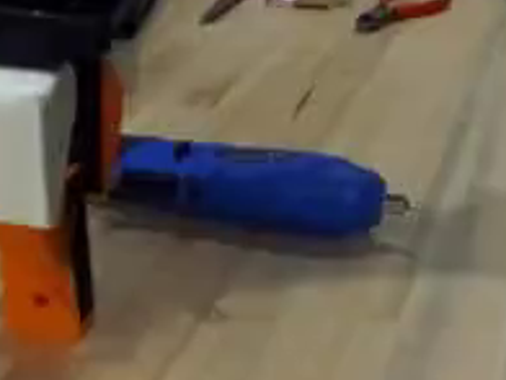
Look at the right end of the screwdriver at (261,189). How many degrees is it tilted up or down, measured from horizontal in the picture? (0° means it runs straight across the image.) 8 deg down
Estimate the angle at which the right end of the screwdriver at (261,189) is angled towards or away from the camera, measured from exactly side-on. 12 deg towards
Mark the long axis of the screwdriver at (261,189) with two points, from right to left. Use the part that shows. (409,209) and (114,169)
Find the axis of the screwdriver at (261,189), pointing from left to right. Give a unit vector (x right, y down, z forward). [0.97, 0.13, -0.22]
